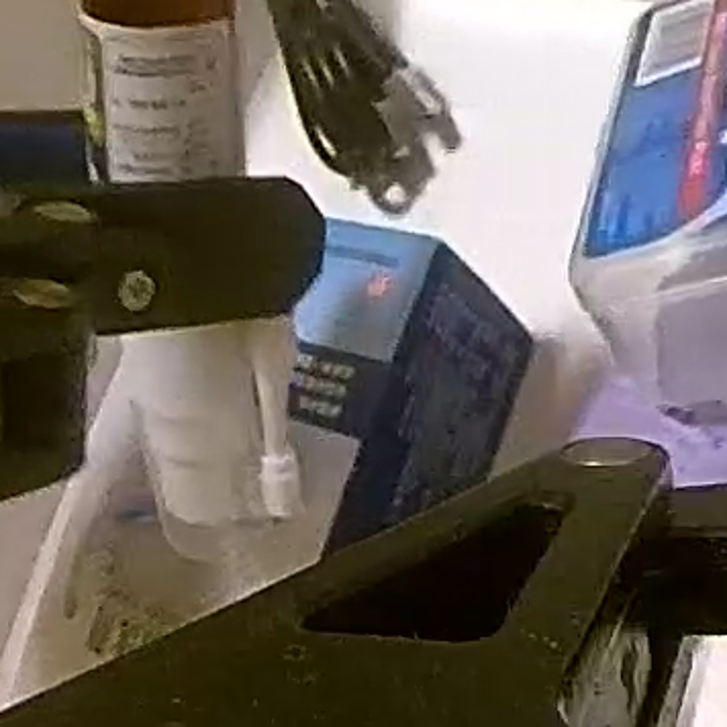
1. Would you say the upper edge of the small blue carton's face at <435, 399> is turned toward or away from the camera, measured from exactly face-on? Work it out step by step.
Normal (right, down, forward): [0.74, 0.12, -0.67]
Result: toward
